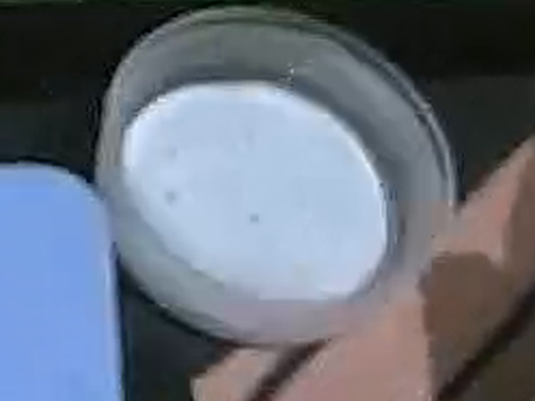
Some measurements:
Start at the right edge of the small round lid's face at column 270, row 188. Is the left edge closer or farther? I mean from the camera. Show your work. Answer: Normal (right, down, forward): (0.30, -0.48, -0.82)
Result: Closer.
